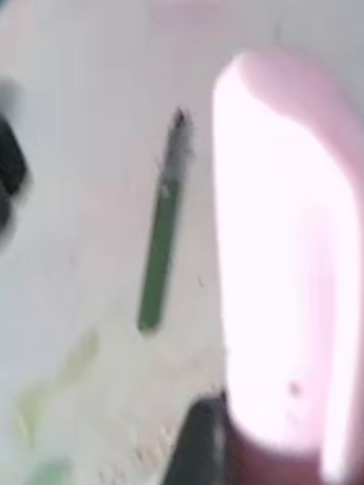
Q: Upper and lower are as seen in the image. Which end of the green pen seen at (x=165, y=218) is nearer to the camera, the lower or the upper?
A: The lower end
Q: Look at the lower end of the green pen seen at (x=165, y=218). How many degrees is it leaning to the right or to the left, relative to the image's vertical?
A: To the left by 9 degrees
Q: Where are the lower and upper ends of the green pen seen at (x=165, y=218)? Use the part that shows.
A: (x=146, y=334) and (x=182, y=110)
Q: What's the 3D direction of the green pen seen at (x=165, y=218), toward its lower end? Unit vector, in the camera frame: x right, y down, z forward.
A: x=-0.13, y=0.88, z=-0.46
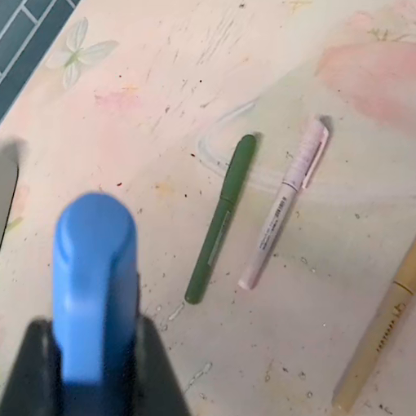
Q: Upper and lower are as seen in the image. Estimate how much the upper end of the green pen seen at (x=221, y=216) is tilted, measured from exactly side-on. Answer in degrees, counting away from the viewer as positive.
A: 16
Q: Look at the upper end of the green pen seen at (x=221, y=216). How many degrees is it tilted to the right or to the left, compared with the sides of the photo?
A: To the right by 19 degrees
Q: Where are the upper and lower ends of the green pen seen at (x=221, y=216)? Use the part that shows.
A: (x=250, y=134) and (x=191, y=304)
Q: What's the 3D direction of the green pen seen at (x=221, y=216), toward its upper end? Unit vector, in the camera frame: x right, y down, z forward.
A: x=0.37, y=-0.88, z=0.28
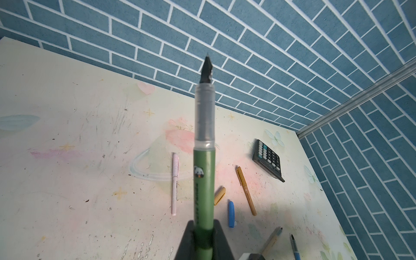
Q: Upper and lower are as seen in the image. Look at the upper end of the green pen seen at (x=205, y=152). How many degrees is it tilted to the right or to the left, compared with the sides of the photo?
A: To the right by 1 degree
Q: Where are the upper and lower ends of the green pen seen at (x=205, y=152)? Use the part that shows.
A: (x=205, y=55) and (x=203, y=259)
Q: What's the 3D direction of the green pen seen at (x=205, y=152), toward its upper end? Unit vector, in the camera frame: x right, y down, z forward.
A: x=0.01, y=-1.00, z=0.01
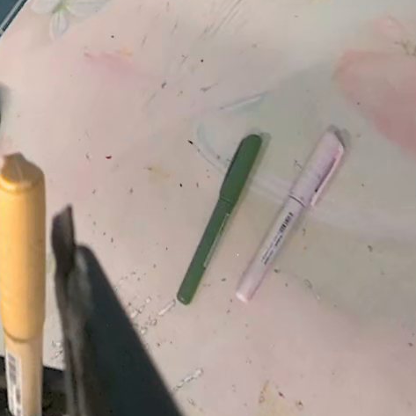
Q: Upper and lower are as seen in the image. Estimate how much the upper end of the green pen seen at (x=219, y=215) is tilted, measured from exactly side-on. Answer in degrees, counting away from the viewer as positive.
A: 11
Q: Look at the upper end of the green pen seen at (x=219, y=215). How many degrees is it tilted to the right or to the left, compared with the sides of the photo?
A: To the right by 23 degrees
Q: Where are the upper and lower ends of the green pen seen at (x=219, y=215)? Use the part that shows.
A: (x=255, y=132) and (x=182, y=303)
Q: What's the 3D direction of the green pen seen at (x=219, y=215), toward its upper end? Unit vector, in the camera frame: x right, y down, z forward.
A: x=0.46, y=-0.87, z=0.19
